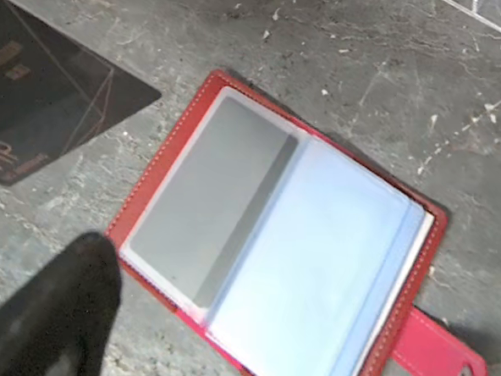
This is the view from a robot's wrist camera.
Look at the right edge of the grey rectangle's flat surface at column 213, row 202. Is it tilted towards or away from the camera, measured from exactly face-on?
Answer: towards
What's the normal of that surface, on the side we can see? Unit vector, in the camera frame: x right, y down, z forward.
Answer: x=-0.37, y=-0.20, z=-0.91
